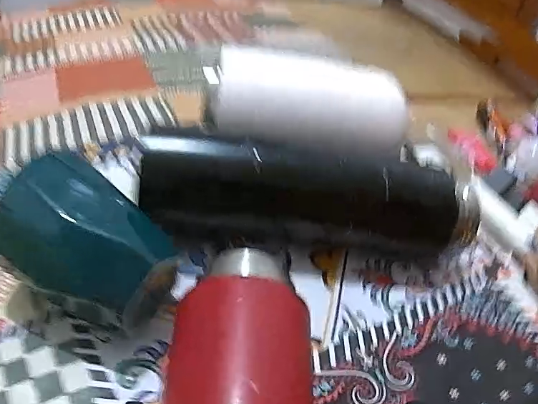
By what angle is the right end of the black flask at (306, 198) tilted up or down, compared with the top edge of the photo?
6° down
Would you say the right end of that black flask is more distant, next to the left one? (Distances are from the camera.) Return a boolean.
True
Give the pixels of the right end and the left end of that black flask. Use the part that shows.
(476, 221) and (135, 185)
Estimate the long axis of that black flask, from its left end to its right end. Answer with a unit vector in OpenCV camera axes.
x=0.99, y=0.09, z=0.12
